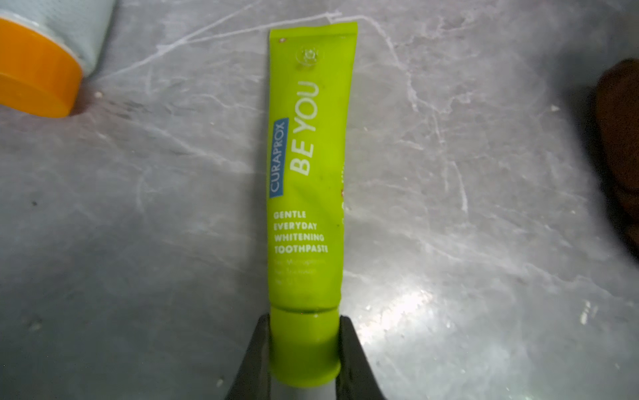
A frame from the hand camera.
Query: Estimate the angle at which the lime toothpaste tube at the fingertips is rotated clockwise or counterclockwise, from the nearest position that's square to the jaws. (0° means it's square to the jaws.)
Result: Clockwise by 2°.
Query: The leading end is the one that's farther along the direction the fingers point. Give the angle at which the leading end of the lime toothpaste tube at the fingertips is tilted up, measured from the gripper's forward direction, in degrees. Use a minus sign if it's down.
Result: 53
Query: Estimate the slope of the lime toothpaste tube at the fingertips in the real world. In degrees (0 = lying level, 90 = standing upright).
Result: 2°.
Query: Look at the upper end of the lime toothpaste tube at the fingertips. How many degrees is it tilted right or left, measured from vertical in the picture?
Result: Right by 1°.
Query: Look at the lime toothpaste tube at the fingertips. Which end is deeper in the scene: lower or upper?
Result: Upper.
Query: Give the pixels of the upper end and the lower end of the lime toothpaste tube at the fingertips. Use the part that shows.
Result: (310, 20) and (302, 387)
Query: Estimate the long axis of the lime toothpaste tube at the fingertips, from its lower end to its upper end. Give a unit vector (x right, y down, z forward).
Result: x=0.01, y=-0.98, z=0.18
